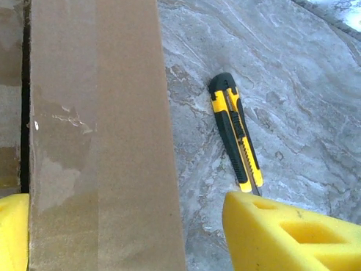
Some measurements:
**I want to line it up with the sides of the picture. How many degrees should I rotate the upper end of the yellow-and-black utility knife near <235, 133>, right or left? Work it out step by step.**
Ends: upper <216, 74>; lower <255, 196>
Result: Turn it right by 18 degrees.

